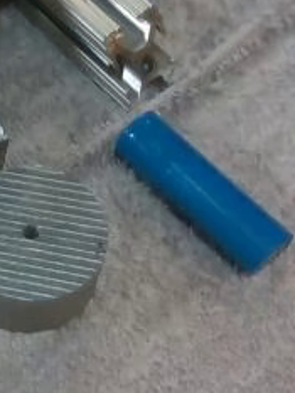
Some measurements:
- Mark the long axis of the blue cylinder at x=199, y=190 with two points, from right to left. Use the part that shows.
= x=272, y=257 and x=128, y=125
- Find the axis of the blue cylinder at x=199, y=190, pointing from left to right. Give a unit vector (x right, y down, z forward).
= (0.68, 0.69, -0.26)
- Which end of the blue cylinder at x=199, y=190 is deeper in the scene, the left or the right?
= The left end.
